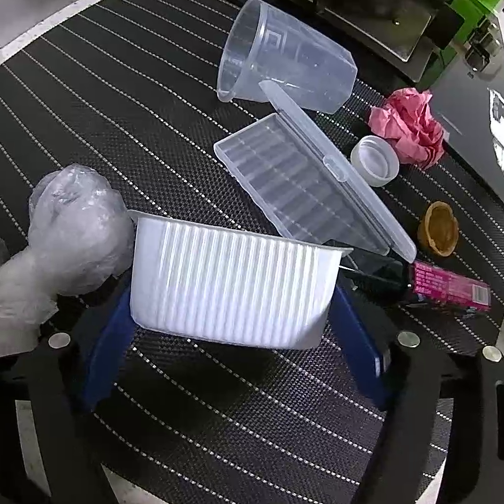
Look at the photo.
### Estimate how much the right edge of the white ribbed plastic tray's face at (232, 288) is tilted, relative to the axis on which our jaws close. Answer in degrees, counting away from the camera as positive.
3

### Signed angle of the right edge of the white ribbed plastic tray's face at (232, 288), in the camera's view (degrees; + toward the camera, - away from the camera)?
-3

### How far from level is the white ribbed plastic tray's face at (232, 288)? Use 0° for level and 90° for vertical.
15°

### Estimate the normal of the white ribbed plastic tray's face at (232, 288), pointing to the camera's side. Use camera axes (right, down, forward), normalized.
x=0.12, y=0.02, z=-0.99

